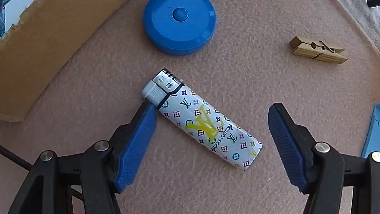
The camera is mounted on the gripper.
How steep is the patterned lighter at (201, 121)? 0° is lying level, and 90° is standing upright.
1°

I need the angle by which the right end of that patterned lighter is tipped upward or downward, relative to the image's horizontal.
37° down

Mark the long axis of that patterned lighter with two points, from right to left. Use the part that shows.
(255, 159) and (149, 80)

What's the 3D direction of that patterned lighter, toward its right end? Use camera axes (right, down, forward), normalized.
(0.79, 0.62, 0.05)

